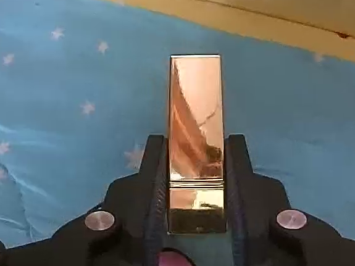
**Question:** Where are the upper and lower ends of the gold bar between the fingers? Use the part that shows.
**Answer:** (193, 55) and (196, 233)

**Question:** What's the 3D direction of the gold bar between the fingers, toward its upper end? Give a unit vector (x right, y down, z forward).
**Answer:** (0.00, -0.97, 0.26)

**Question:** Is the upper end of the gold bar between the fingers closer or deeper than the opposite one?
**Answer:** Deeper.

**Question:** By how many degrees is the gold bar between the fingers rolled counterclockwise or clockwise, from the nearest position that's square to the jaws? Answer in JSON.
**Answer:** {"direction": "CCW", "degrees": 1}

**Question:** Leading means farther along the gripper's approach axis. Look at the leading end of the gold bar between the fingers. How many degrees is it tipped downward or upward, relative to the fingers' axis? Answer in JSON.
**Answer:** {"direction": "up", "degrees": 47}

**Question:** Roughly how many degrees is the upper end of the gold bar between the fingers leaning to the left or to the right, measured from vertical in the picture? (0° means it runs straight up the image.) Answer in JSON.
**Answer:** {"direction": "left", "degrees": 1}

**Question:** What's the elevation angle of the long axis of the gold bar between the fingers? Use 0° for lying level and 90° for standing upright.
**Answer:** 4 degrees.

